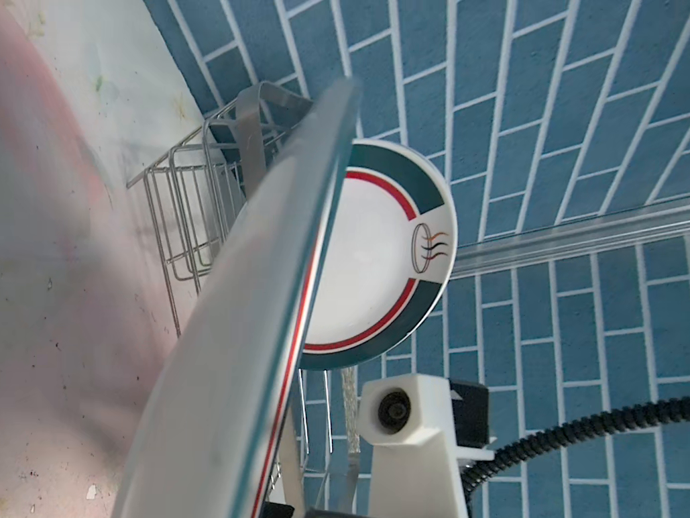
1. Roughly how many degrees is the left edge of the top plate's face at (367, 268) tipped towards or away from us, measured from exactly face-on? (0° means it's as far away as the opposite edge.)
10 deg towards us
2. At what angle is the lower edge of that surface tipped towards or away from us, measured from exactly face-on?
7 deg away from us
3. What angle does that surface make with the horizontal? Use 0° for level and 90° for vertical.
76 deg
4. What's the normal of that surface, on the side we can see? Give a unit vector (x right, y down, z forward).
x=0.13, y=0.10, z=-0.99
